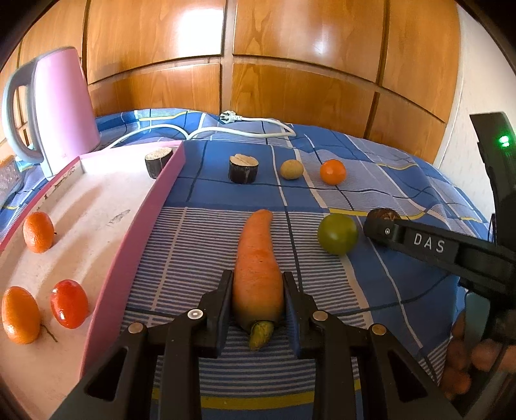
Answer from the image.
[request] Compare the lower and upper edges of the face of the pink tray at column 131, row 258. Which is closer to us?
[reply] upper
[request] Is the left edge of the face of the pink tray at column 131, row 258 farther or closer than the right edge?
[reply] closer
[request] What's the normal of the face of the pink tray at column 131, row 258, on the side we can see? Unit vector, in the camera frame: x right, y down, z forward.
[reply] [0.98, 0.09, 0.16]
